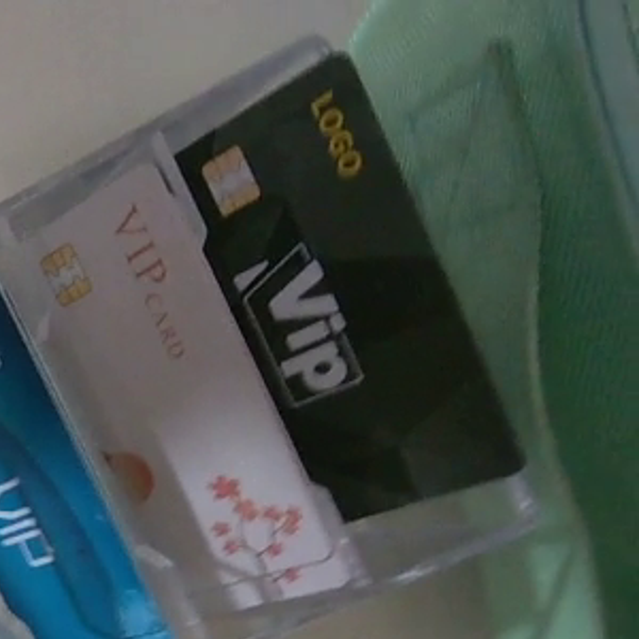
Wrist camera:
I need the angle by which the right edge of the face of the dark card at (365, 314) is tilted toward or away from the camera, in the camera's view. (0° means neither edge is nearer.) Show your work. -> Normal (right, down, forward): (0.02, 0.07, -1.00)
Result: Away by 4 deg.
